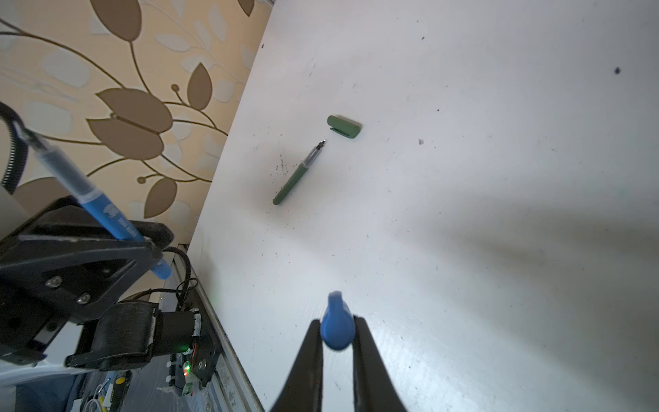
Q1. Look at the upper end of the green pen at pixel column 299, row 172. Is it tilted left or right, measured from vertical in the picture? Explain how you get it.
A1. Ends: upper column 324, row 140; lower column 274, row 204
Result: right

